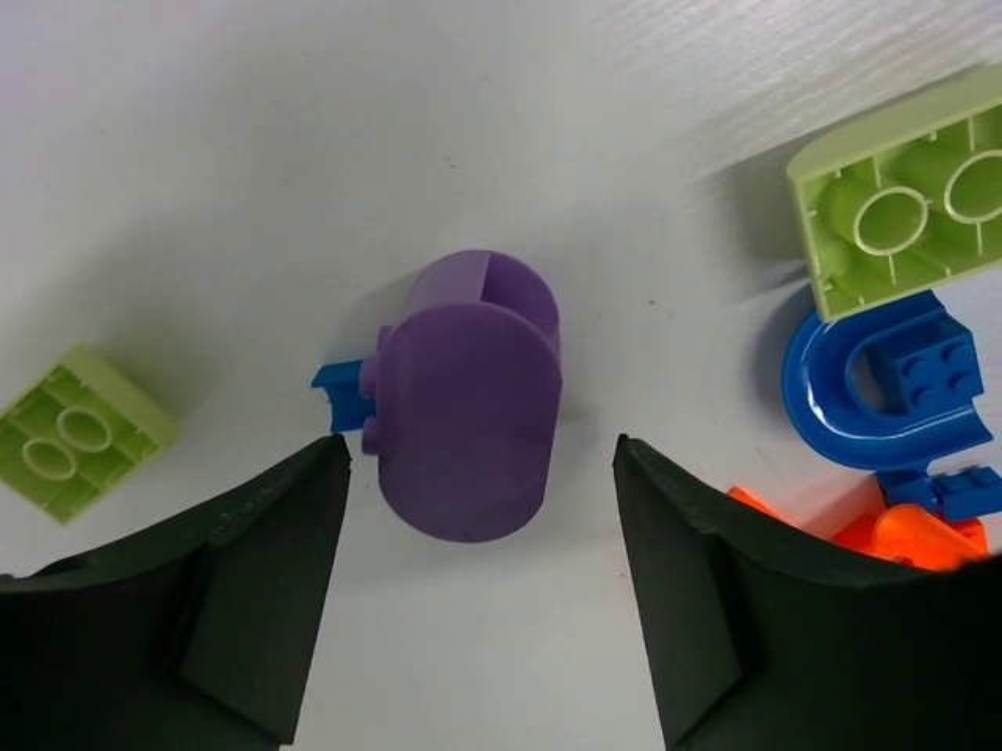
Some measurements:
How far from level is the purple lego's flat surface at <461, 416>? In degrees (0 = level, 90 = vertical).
1°
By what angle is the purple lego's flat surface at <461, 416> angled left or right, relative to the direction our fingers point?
left by 5°
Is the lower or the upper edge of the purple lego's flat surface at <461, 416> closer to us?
upper
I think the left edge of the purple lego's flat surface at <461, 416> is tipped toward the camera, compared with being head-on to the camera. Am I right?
no
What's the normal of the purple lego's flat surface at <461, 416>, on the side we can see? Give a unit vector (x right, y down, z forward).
x=-0.09, y=0.48, z=-0.87
